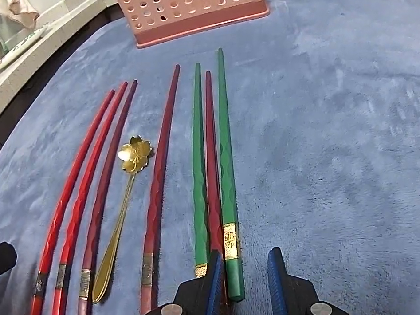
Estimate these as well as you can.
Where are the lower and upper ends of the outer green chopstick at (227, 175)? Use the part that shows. (235, 301) and (220, 48)
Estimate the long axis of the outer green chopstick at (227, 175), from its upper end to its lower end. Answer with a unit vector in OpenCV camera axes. (0.01, 0.74, -0.67)
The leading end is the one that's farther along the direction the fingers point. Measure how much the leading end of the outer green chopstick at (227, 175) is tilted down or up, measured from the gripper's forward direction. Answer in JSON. {"direction": "up", "degrees": 40}
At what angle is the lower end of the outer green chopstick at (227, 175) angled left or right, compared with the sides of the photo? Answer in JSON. {"direction": "right", "degrees": 3}
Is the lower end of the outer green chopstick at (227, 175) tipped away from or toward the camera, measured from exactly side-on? Toward
